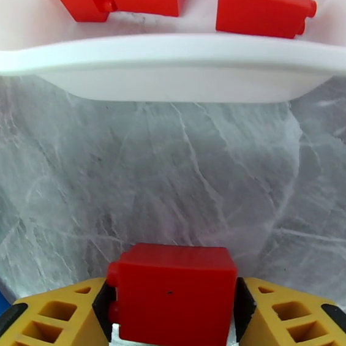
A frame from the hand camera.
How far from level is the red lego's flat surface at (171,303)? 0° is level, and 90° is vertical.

1 degree

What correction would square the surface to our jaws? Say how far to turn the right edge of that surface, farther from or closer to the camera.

turn it farther from the camera by 4 degrees

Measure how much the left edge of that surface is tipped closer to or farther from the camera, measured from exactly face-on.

farther from the camera by 4 degrees

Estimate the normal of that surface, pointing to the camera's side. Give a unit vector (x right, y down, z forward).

[-0.07, -0.06, -1.00]

